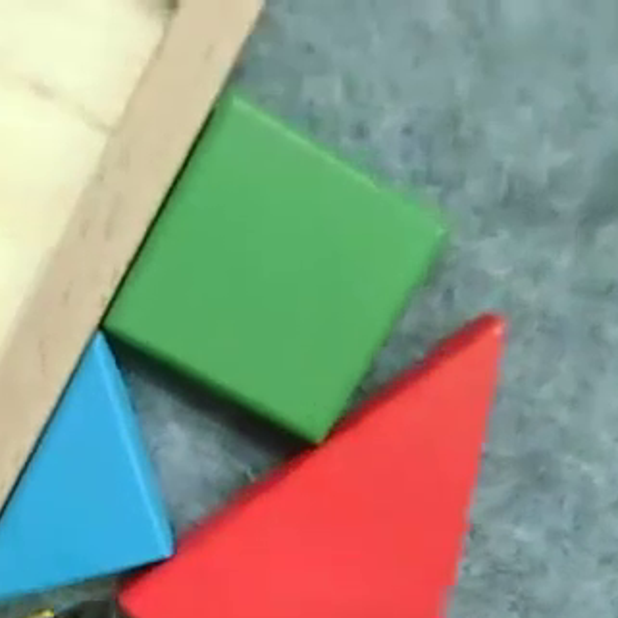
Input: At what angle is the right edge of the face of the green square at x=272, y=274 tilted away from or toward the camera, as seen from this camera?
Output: 7° away from the camera
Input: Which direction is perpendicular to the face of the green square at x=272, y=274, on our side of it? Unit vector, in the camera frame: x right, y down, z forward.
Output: (0.16, 0.08, -0.98)
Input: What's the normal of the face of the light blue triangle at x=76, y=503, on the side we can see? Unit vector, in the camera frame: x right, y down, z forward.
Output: (0.11, 0.05, -0.99)
